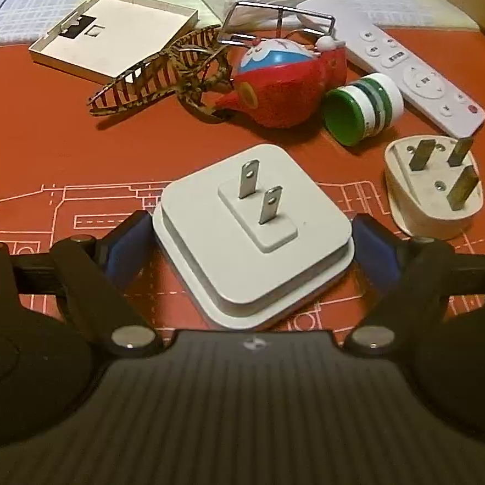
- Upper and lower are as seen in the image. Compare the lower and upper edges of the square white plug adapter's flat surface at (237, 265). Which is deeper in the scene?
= The upper edge
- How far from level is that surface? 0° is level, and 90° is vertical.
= 2°
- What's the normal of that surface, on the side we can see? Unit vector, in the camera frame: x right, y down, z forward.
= x=0.05, y=-0.43, z=-0.90
